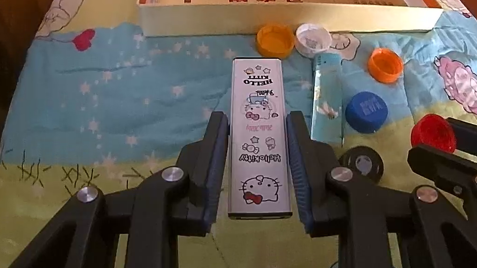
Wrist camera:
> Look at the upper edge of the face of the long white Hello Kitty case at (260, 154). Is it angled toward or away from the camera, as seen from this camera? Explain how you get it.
Normal (right, down, forward): [-0.08, -0.34, -0.94]
Result: away from the camera
